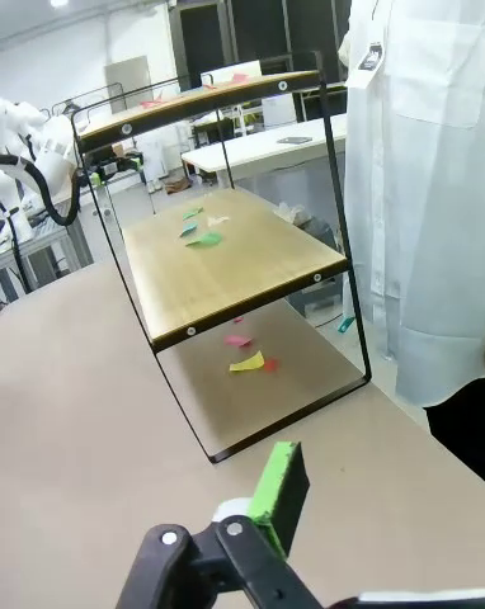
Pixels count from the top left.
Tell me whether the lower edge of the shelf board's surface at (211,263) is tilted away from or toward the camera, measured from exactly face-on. Toward.
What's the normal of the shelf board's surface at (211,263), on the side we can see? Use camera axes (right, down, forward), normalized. [-0.26, -0.84, -0.47]
